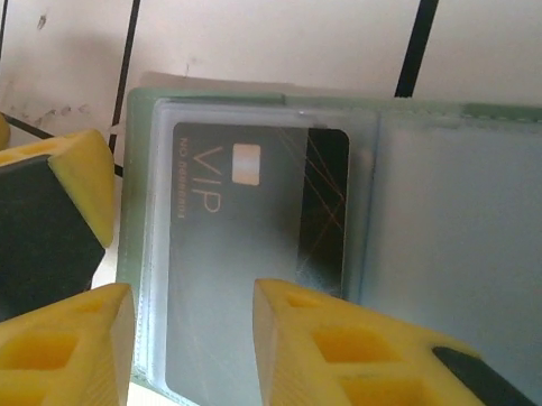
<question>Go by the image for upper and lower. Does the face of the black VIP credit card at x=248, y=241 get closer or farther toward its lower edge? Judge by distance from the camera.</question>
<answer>Farther.</answer>
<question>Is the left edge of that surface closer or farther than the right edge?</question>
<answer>Farther.</answer>
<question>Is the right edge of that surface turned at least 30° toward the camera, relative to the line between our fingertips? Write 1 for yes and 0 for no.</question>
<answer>1</answer>
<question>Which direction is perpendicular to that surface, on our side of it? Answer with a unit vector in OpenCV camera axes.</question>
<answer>(-0.49, 0.11, -0.87)</answer>
